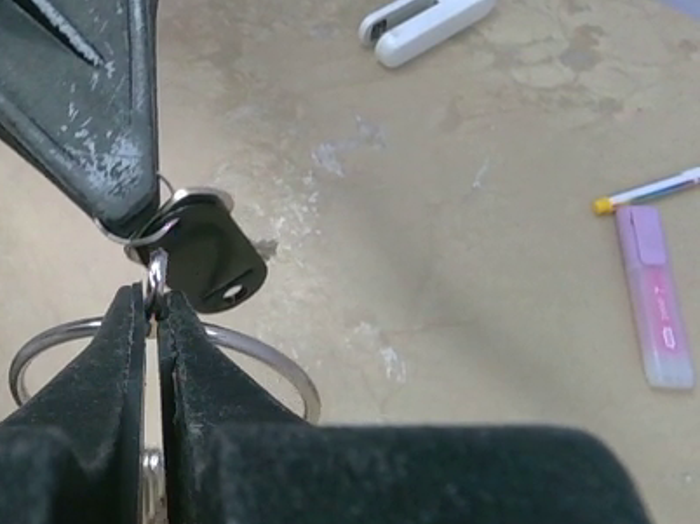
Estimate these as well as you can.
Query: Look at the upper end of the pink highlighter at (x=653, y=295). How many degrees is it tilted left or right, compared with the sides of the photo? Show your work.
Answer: Ends: upper (x=637, y=205); lower (x=669, y=389)
Result: 10° left
